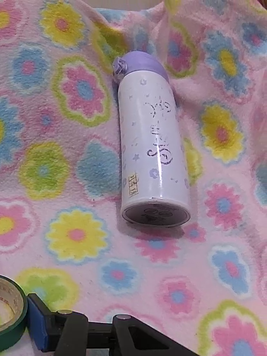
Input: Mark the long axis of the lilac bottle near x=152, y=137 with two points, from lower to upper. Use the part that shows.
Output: x=159, y=226 and x=133, y=51
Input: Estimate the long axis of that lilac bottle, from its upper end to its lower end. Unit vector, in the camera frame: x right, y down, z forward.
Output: (0.02, 0.88, -0.48)
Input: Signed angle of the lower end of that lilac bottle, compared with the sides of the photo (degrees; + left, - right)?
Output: -9
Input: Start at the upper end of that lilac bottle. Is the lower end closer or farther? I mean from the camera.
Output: closer
